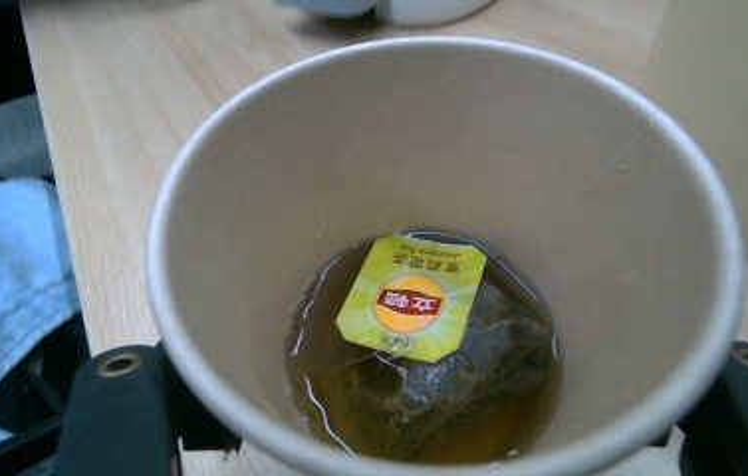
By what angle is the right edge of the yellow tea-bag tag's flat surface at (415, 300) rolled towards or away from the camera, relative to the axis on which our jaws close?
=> 8 deg towards the camera
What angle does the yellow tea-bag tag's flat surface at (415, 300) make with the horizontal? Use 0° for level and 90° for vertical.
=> 5 deg
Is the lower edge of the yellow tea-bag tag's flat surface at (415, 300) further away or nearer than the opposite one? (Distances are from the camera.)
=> Nearer
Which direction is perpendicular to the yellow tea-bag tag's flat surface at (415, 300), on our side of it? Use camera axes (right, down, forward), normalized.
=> x=-0.12, y=-0.57, z=-0.81
